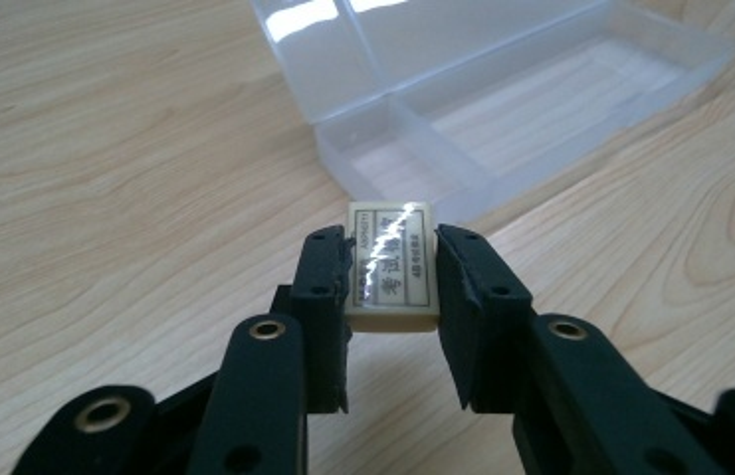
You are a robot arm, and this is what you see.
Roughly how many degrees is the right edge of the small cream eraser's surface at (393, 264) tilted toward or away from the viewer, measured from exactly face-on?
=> 5° away
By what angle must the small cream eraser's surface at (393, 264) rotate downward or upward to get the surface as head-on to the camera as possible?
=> Turn it 33° down
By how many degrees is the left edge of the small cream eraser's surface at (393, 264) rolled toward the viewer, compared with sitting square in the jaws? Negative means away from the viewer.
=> -1
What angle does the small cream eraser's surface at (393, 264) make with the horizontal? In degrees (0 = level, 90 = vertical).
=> 2°
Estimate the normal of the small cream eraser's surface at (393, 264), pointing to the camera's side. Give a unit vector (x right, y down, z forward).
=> (0.02, -0.59, -0.81)
